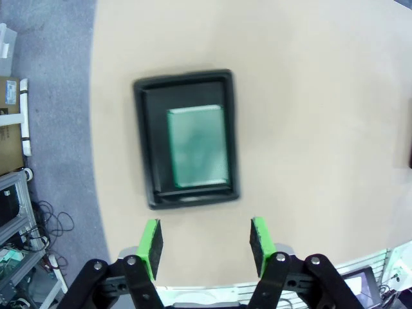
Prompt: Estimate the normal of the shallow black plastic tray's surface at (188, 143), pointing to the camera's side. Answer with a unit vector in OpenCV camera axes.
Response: (0.05, 0.21, -0.98)

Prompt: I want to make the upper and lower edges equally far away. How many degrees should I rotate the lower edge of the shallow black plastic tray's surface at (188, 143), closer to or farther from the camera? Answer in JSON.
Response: {"turn": "closer", "degrees": 9}

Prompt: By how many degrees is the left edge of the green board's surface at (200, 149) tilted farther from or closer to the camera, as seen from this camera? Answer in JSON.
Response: {"direction": "closer", "degrees": 1}

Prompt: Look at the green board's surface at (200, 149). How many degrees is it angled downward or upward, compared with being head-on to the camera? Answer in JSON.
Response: {"direction": "down", "degrees": 11}

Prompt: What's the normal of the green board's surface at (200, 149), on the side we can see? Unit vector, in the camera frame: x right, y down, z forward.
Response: (0.05, 0.21, -0.98)

